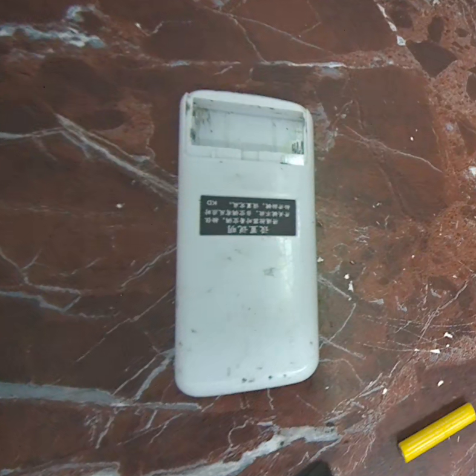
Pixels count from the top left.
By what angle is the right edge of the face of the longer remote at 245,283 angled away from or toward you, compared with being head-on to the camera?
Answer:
Toward me by 4 deg
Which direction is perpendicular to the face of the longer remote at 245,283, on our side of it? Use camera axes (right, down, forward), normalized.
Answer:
x=-0.09, y=-0.21, z=-0.97
